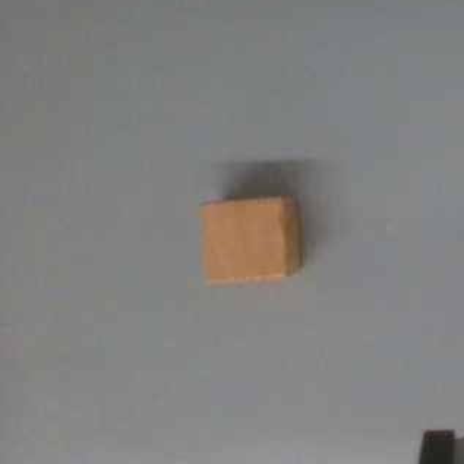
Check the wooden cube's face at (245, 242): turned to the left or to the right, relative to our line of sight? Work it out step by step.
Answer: Normal (right, down, forward): (-0.23, 0.05, -0.97)
Result: Left
